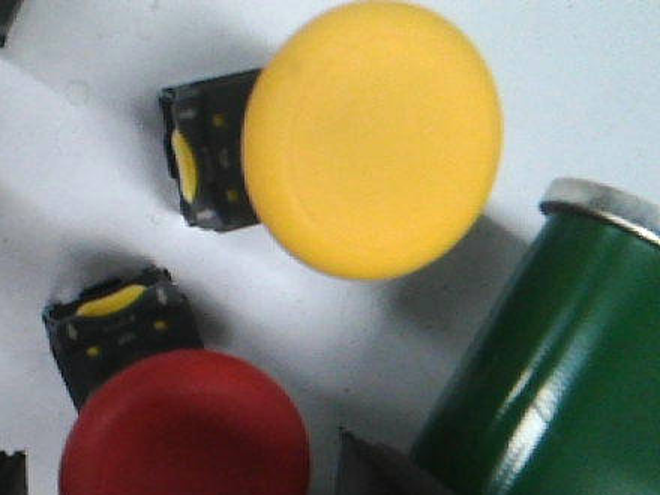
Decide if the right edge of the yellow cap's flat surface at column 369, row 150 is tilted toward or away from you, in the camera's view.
away
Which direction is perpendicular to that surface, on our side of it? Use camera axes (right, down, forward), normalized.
x=0.37, y=0.12, z=-0.92
